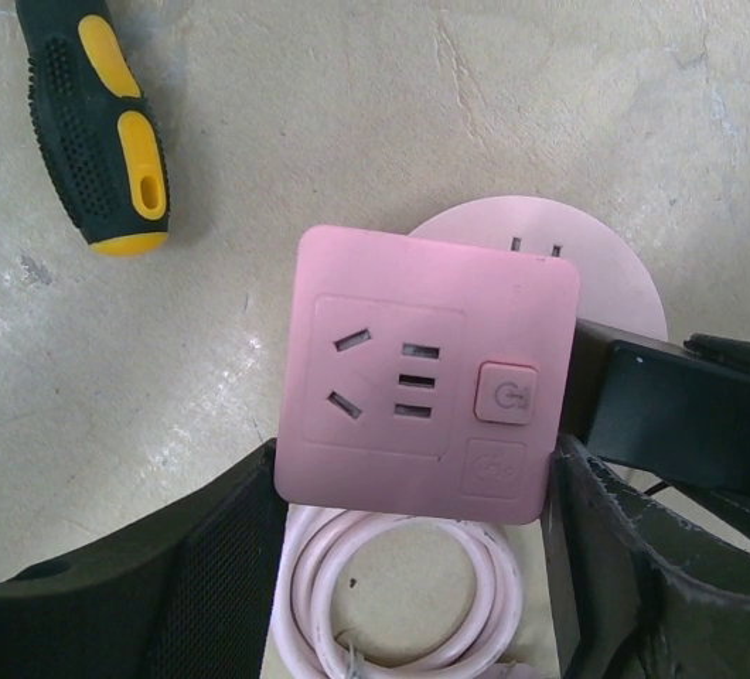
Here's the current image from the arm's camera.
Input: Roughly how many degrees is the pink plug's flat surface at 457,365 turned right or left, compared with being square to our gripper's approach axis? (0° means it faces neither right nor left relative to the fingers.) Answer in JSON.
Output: {"direction": "right", "degrees": 6}
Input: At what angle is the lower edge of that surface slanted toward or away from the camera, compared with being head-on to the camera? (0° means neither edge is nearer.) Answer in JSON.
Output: {"direction": "away", "degrees": 7}
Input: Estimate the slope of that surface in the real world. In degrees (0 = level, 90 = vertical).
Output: 9 degrees
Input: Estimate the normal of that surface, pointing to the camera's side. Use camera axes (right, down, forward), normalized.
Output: x=-0.05, y=0.08, z=-1.00
